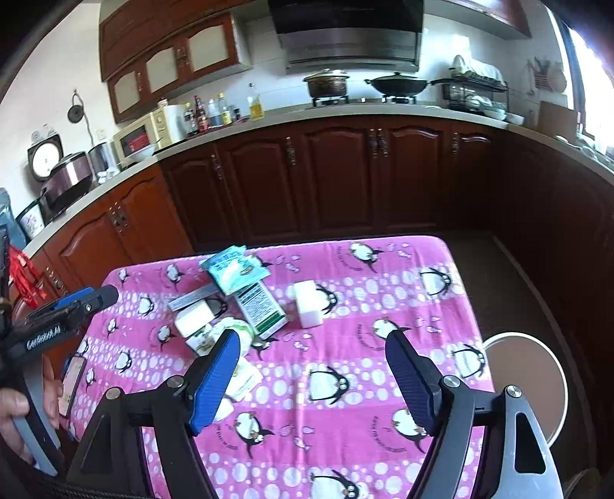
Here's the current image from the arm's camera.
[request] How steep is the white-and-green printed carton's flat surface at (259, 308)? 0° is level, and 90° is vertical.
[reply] 13 degrees
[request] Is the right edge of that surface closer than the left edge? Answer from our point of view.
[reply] yes
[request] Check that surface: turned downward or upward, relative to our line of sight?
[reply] up
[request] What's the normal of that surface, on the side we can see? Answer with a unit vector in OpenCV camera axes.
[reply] x=-0.31, y=-0.66, z=-0.69
